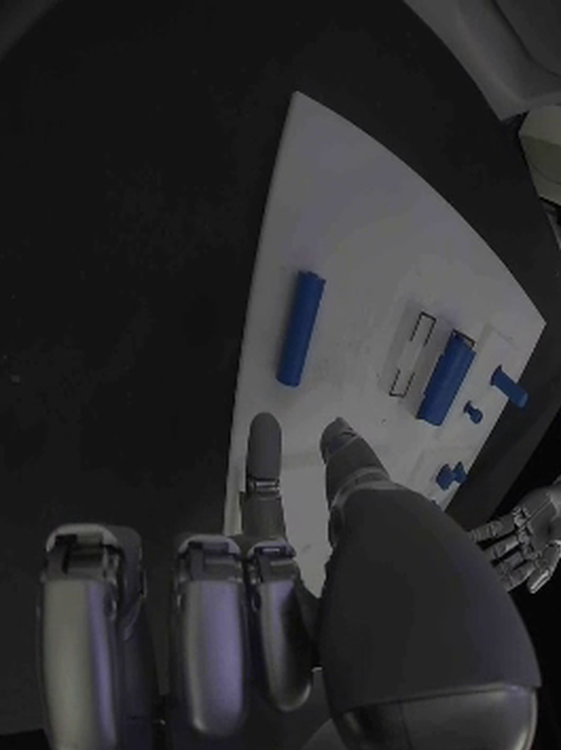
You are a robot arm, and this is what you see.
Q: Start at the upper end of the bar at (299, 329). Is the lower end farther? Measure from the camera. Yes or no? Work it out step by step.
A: Ends: lower (286, 385); upper (312, 272)
Axis, upper to lower (right, down, forward): (-0.23, 0.91, 0.35)
Result: Yes.
